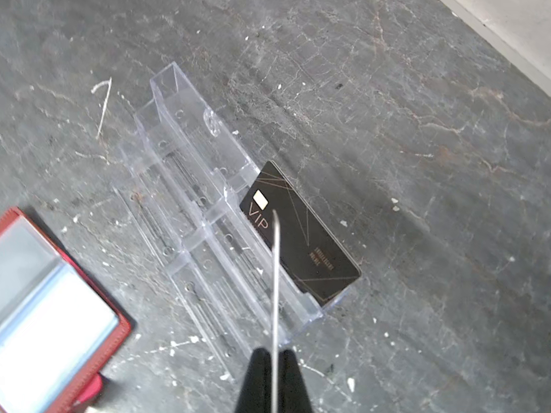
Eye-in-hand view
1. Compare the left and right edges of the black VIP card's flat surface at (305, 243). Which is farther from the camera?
the left edge
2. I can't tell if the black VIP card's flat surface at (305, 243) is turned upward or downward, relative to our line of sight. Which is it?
downward
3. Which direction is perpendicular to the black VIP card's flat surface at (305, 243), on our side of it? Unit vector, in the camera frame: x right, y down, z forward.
(-0.59, 0.26, -0.76)
